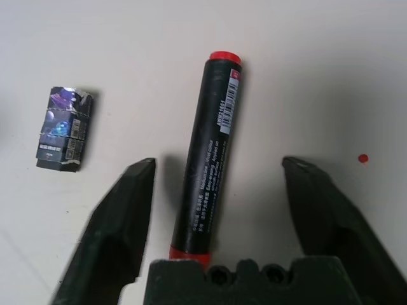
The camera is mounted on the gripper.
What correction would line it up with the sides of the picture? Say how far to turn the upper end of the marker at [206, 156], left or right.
Turn it left by 11°

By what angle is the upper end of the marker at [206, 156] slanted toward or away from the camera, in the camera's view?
Away by 3°

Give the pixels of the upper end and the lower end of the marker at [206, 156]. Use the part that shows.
[226, 51] and [186, 262]

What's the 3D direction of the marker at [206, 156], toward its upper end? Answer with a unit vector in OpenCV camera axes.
x=0.19, y=-0.98, z=0.06

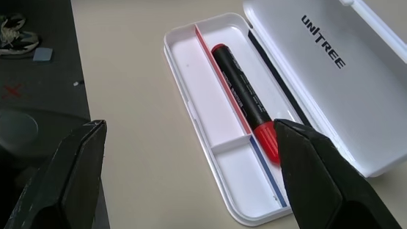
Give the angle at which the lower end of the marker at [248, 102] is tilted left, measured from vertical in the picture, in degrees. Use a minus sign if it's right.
-29

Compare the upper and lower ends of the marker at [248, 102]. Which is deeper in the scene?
Upper

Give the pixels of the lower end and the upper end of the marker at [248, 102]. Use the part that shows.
[281, 162] and [216, 45]

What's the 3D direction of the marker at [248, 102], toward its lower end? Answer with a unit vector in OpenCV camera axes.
x=0.36, y=0.81, z=-0.46

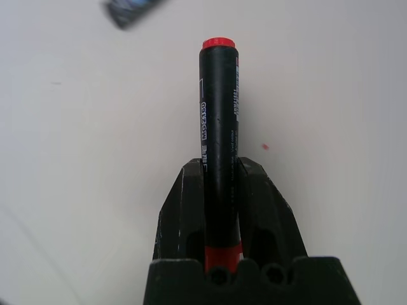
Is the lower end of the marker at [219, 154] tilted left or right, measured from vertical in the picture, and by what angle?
Right by 2°

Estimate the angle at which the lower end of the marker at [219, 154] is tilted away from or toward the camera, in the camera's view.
Away by 6°

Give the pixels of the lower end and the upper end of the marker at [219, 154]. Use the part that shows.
[222, 272] and [216, 37]

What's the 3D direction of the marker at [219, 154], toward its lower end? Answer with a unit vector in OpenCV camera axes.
x=0.03, y=1.00, z=0.07

